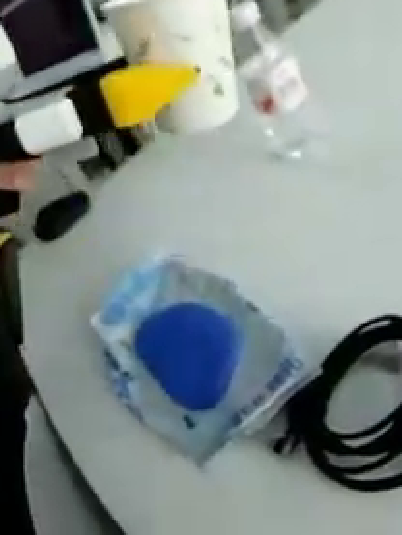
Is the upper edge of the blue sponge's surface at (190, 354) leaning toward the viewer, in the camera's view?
No

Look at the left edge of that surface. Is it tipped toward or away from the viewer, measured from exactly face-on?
Away

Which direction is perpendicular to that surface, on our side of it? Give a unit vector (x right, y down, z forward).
(-0.52, -0.52, -0.67)

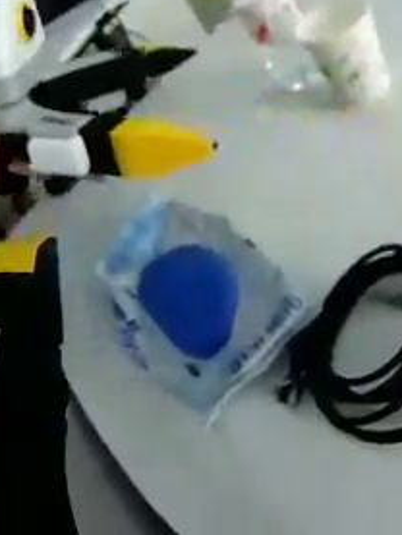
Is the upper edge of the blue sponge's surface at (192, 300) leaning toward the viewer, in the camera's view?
No

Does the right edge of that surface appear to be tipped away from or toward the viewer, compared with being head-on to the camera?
Toward

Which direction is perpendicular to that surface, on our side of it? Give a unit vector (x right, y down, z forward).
(-0.61, -0.40, -0.69)

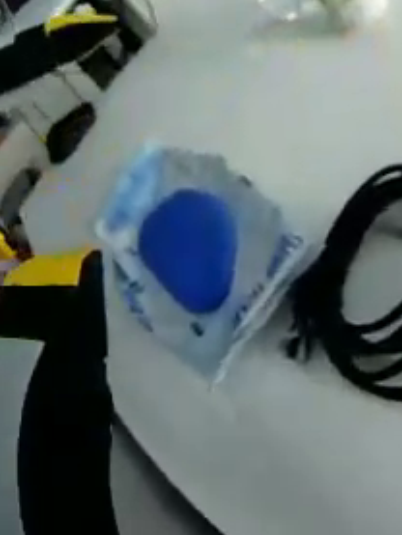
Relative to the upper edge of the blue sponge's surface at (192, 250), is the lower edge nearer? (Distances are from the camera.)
Yes

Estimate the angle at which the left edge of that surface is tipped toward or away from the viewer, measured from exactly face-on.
47° away

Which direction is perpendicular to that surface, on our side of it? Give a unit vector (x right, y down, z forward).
(-0.69, -0.28, -0.67)

